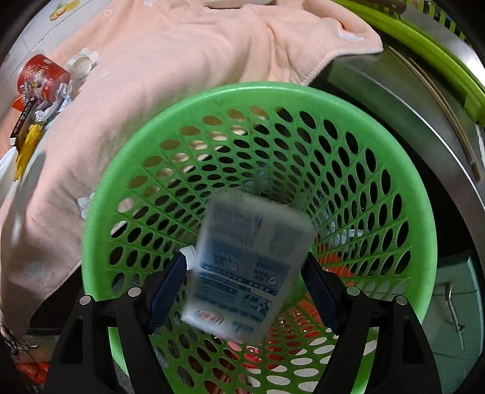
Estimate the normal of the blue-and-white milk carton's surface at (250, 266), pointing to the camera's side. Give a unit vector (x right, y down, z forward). [-0.24, -0.18, -0.96]
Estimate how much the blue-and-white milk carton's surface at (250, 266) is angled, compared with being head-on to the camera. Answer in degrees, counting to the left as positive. 11
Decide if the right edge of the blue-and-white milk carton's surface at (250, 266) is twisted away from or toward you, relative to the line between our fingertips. toward
